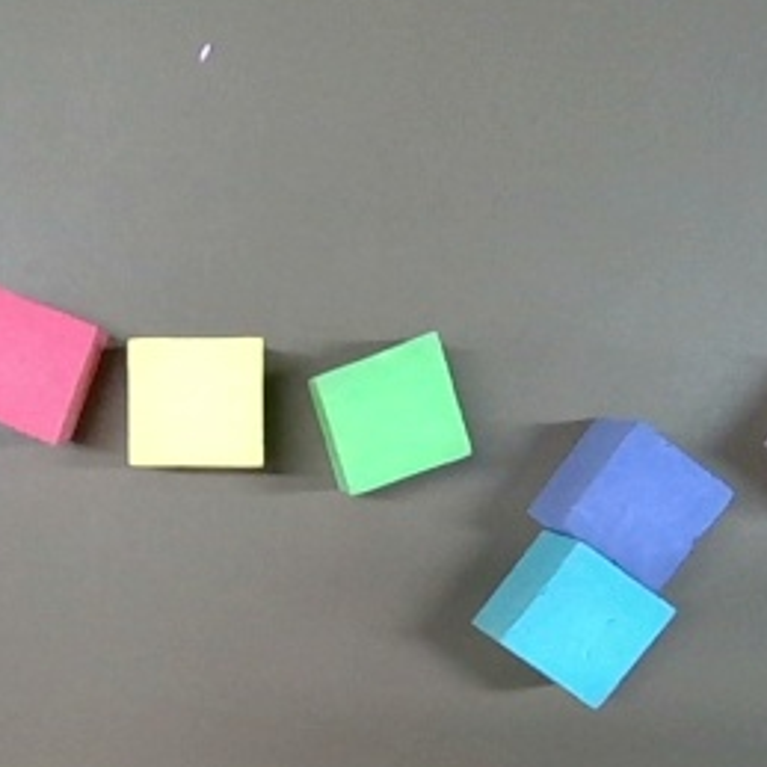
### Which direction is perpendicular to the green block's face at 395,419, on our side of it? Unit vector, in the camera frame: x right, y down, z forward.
(0.15, -0.02, -0.99)

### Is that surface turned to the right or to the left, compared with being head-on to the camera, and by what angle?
to the right by 9 deg

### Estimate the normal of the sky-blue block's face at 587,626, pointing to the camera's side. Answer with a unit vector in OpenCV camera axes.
(0.15, -0.04, -0.99)

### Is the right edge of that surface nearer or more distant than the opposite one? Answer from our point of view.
more distant

